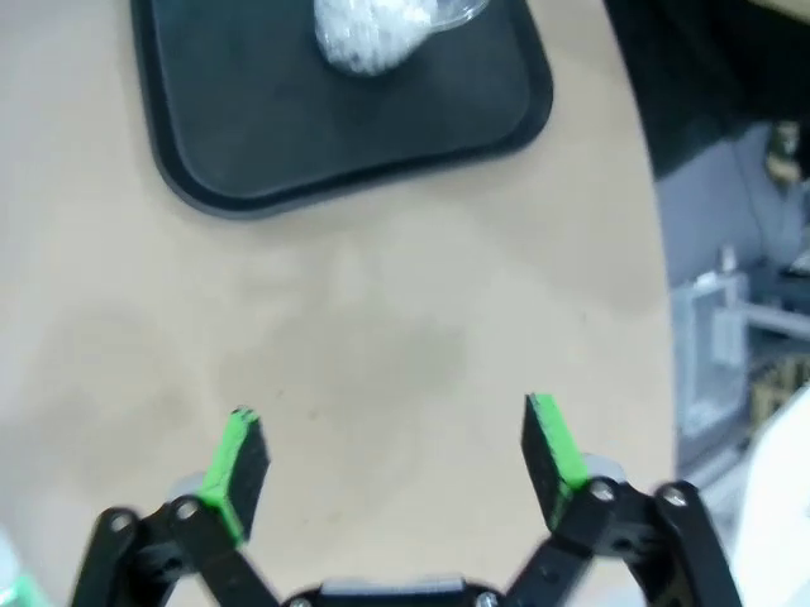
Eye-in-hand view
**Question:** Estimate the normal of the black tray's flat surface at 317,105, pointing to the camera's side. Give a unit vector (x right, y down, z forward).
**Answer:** x=0.25, y=0.12, z=-0.96

